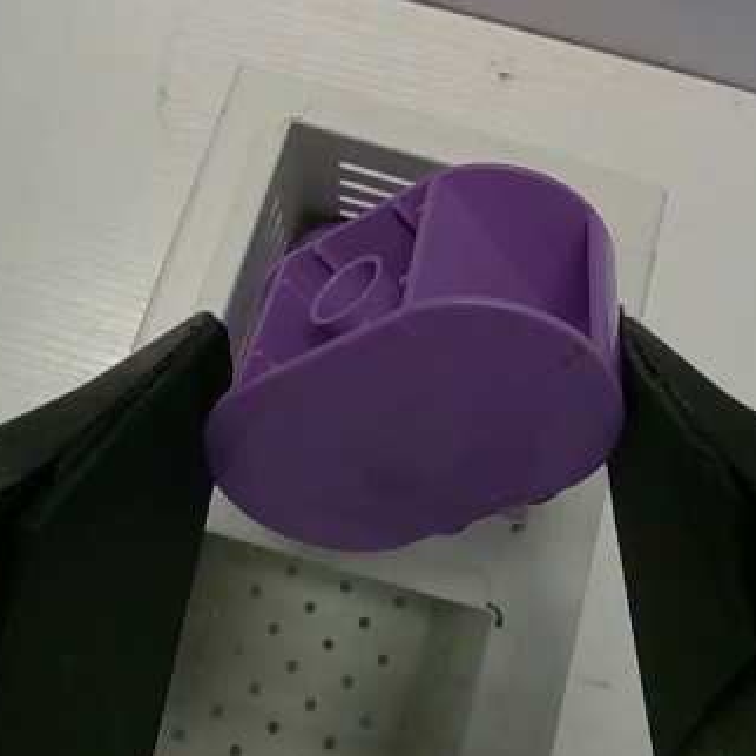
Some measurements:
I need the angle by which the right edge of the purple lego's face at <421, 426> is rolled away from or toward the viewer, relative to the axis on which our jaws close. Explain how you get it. Normal (right, down, forward): x=-0.15, y=0.70, z=-0.70
Line between the fingertips: x=1.00, y=0.01, z=-0.08
Result: 5 deg toward the viewer
